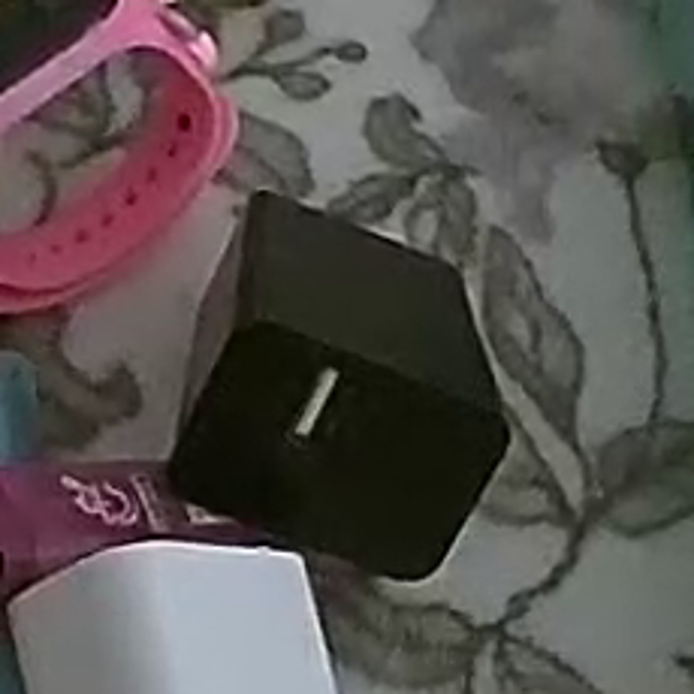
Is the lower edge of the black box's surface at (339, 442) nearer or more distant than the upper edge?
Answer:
more distant
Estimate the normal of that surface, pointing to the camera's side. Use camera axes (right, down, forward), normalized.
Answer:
[0.04, 0.43, -0.90]
